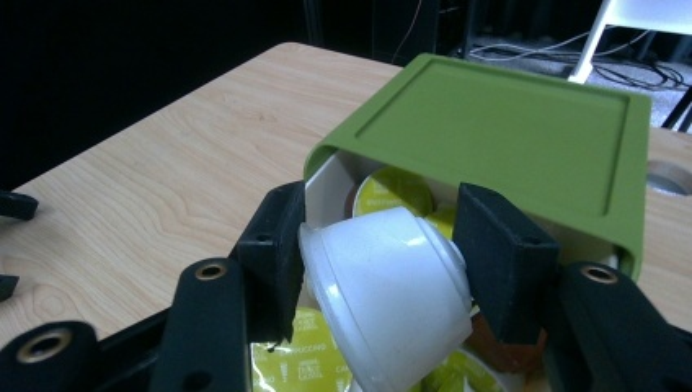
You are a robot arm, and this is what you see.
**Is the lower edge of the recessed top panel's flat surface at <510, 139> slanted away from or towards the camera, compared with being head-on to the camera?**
Towards

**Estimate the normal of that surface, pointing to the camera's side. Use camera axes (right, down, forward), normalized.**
[-0.06, -0.74, -0.67]

